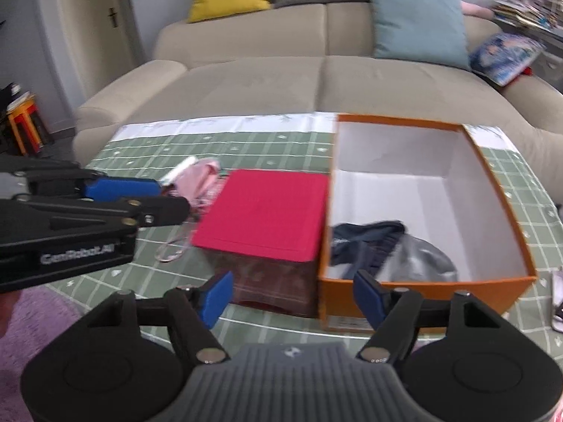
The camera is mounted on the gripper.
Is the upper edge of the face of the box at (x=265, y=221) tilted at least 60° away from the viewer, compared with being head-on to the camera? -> no
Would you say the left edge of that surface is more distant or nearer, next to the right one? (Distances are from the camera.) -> more distant
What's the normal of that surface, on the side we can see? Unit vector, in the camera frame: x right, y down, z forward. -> x=-0.12, y=-0.70, z=-0.70
